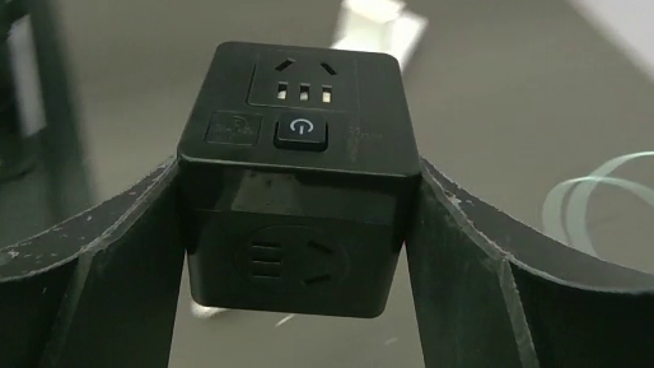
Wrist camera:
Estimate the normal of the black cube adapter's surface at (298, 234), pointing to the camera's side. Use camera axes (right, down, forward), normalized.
x=-0.01, y=0.68, z=-0.73
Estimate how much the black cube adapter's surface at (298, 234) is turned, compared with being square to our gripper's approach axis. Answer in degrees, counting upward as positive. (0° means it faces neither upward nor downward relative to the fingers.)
17
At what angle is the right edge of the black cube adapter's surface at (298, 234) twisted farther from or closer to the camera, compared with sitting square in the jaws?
closer by 2°
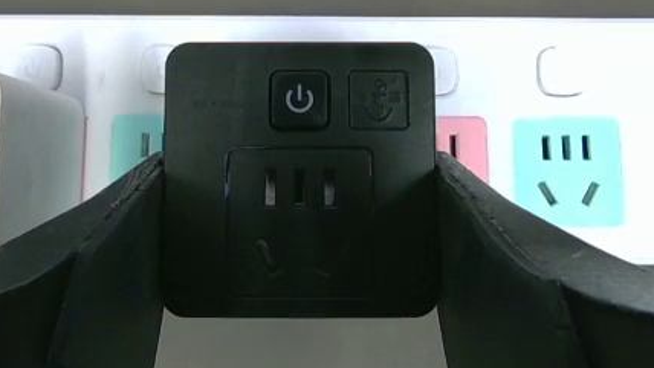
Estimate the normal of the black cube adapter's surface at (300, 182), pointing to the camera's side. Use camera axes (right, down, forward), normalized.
x=0.04, y=0.08, z=-1.00
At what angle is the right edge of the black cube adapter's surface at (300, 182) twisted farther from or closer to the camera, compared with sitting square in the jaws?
farther by 1°
